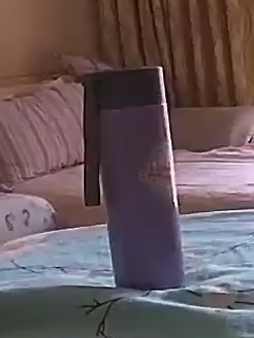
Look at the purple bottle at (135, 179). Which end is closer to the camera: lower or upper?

upper

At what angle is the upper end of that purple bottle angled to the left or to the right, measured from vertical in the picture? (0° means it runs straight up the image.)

9 deg left

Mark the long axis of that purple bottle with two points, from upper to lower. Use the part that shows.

(117, 68) and (152, 292)

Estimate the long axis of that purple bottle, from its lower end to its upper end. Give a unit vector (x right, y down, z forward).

(-0.15, -0.98, -0.13)

